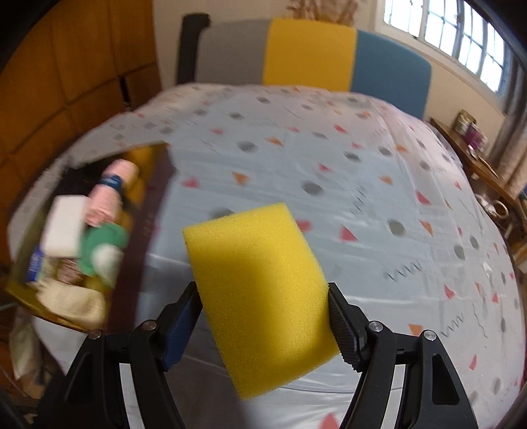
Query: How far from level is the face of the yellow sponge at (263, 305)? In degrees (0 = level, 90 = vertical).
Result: 6 degrees.
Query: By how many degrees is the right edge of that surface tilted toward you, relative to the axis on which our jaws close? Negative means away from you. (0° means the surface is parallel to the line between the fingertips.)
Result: -6
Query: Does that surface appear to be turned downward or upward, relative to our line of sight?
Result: Up.
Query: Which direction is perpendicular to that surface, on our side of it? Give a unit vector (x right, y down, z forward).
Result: x=0.12, y=-0.59, z=-0.80
